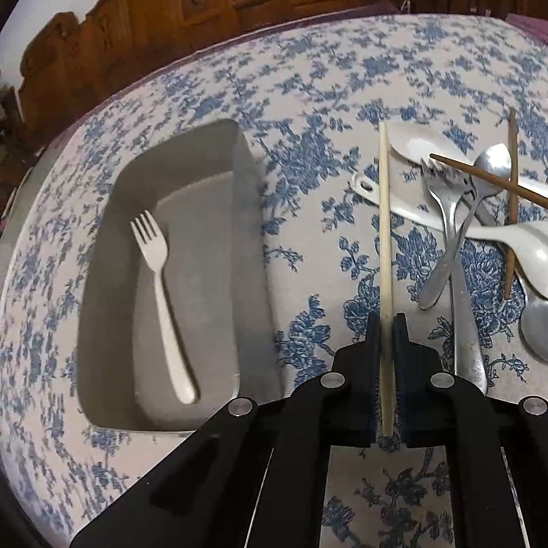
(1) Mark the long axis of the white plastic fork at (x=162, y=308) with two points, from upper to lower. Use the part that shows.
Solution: (x=151, y=209) and (x=190, y=403)
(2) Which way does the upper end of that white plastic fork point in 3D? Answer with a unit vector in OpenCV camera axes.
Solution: (-0.37, -0.75, 0.55)
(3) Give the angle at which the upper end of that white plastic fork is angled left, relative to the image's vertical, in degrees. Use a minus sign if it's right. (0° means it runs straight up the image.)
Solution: 11
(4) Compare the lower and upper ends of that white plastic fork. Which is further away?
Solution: upper
